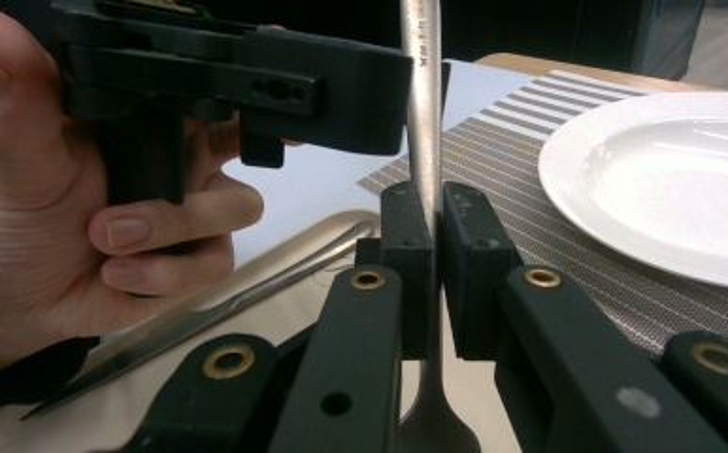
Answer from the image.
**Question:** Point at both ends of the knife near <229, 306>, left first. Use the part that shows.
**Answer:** <20, 414> and <375, 230>

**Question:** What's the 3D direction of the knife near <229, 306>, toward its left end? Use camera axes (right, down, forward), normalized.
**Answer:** [-0.87, 0.44, -0.22]

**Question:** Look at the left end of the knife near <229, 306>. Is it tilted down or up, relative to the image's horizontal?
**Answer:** Down

